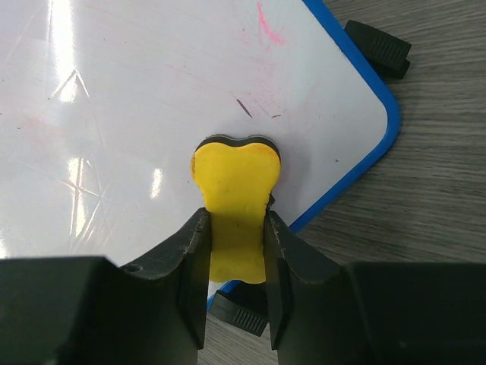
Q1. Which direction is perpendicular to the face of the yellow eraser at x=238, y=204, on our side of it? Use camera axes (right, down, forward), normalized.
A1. [-0.02, 0.26, -0.97]

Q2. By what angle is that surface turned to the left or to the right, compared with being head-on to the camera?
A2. Left by 2°

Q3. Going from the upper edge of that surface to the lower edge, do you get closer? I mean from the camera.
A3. No

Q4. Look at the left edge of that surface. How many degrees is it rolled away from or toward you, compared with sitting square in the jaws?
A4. Away by 1°

